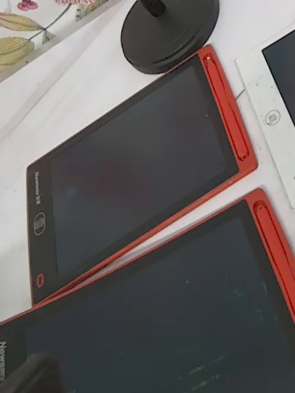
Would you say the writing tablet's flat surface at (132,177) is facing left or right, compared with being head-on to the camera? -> left
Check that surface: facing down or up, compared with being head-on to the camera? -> up
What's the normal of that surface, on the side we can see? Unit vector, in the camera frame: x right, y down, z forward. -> (-0.60, -0.37, -0.71)
